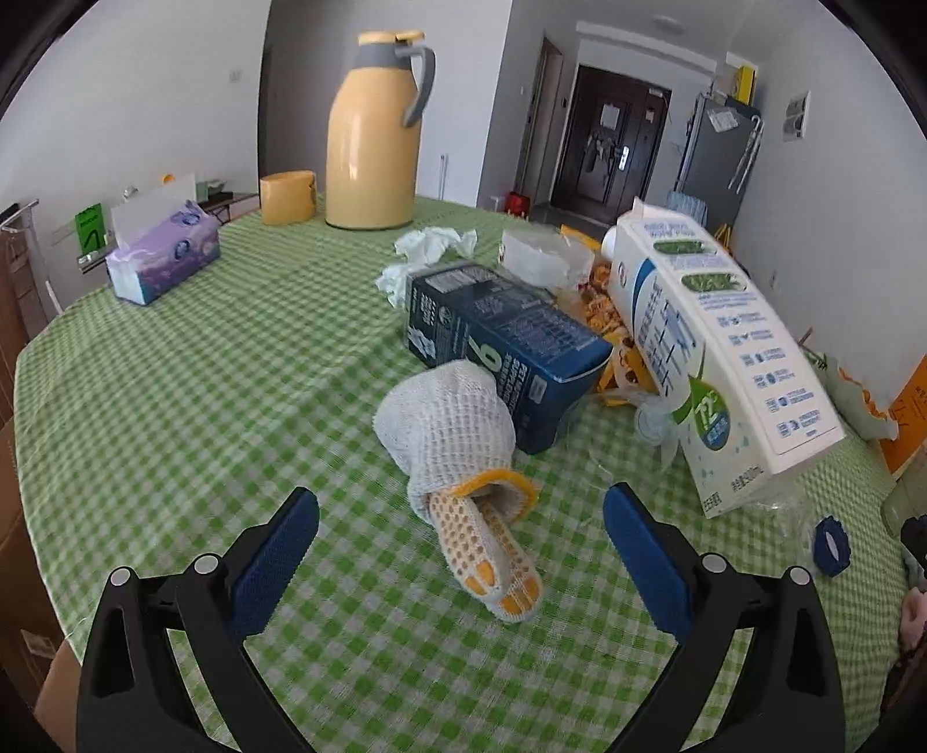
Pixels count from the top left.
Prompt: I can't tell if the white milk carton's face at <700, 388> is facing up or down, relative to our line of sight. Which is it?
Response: down

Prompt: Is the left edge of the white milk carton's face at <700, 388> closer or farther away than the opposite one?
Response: farther away

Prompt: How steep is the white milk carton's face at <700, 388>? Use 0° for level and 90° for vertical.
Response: 76 degrees

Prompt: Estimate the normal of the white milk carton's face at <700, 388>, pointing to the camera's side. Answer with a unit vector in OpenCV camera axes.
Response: [-0.99, 0.15, 0.01]

